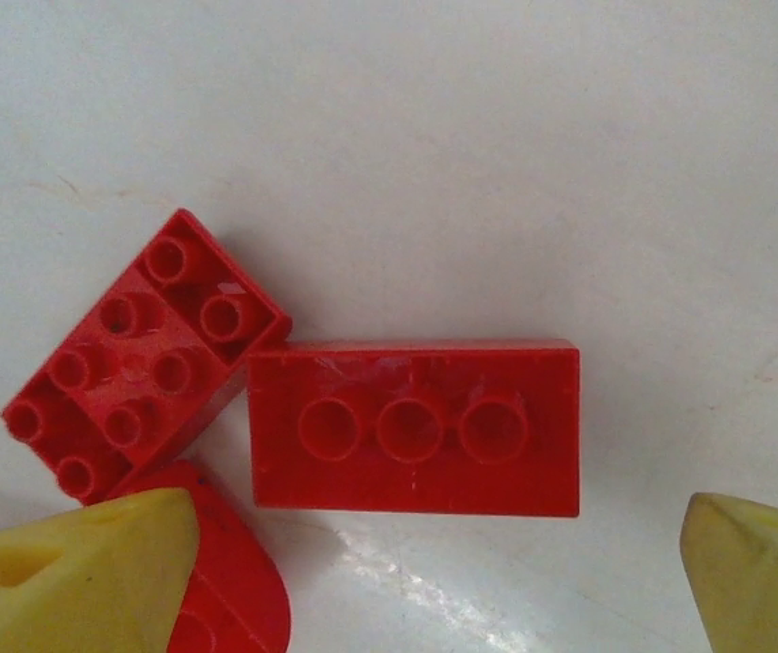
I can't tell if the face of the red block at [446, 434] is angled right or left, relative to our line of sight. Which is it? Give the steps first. Normal (right, down, forward): (-0.25, 0.09, -0.96)
Result: left
